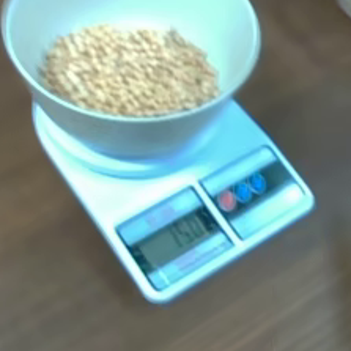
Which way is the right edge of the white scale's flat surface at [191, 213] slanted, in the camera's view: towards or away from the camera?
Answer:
Away.
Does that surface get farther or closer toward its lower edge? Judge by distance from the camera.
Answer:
Closer.
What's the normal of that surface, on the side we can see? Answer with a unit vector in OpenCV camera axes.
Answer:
[0.15, -0.47, -0.87]
